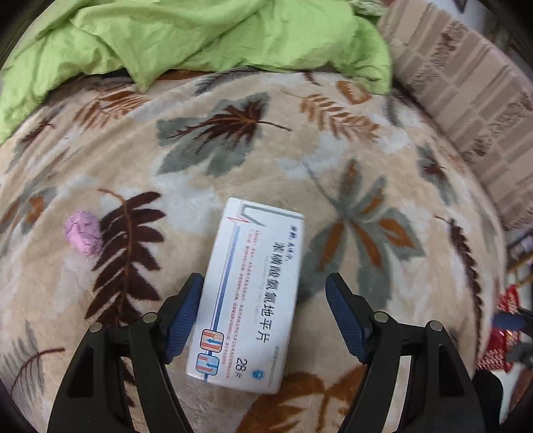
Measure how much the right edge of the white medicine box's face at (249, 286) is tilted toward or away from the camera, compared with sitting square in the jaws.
Away from the camera by 6°.
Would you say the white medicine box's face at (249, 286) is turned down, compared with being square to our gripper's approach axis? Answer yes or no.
No.
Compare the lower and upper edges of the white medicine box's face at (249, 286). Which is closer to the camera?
The lower edge.
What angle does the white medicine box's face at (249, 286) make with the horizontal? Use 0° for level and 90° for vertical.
5°.
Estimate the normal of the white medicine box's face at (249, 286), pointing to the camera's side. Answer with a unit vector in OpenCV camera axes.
x=0.12, y=-0.48, z=-0.87
